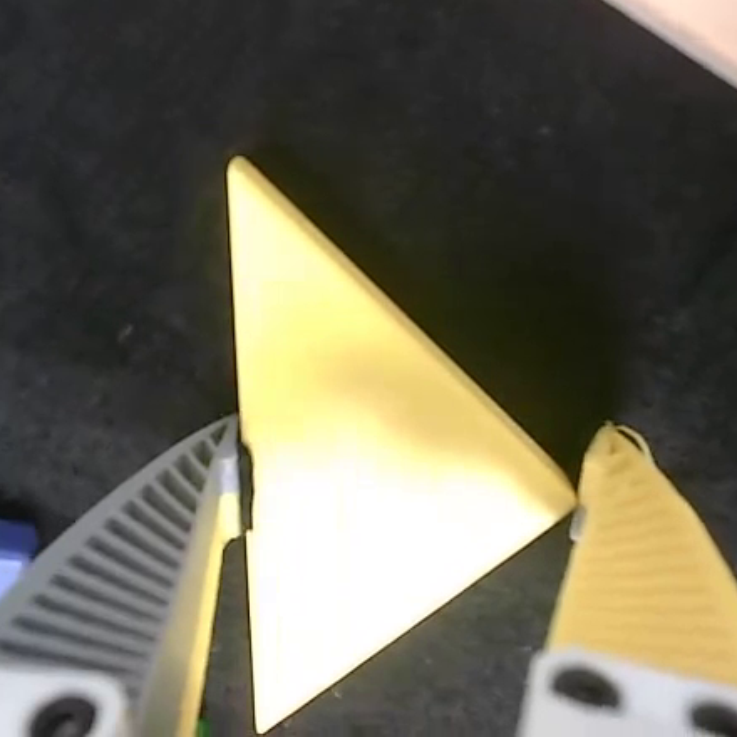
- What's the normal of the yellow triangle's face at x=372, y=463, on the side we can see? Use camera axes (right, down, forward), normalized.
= (-0.10, 0.40, -0.91)
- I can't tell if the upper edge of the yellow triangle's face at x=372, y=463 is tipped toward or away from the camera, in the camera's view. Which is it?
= Toward the camera.
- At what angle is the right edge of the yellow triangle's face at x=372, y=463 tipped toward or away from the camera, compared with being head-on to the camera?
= 6° toward the camera.
